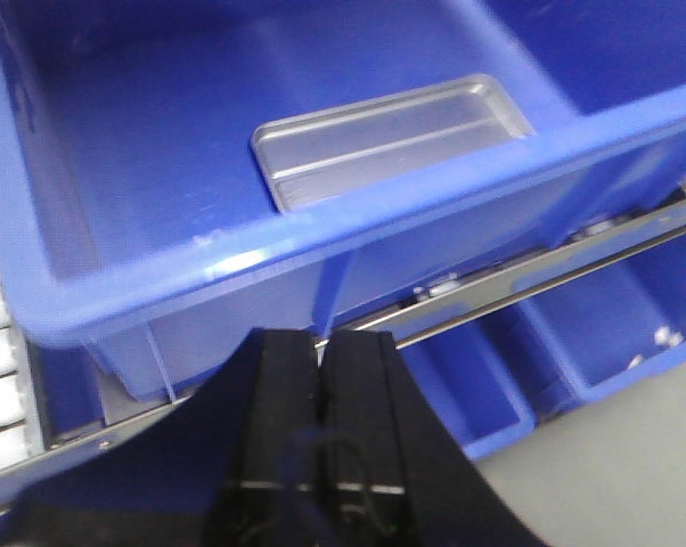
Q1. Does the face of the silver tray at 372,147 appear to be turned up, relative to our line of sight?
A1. Yes

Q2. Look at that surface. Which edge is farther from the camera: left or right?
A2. Right

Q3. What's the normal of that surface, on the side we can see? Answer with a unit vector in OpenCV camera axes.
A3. (0.18, -0.47, -0.86)

